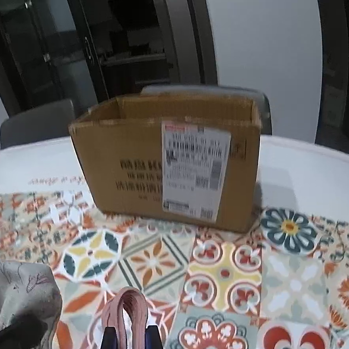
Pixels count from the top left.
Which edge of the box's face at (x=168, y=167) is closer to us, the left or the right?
the right edge

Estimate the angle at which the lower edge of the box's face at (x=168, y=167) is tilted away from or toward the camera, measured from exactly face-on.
away from the camera by 31 degrees

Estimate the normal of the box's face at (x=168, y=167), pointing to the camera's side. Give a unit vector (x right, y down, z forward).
(-0.27, 0.52, -0.81)

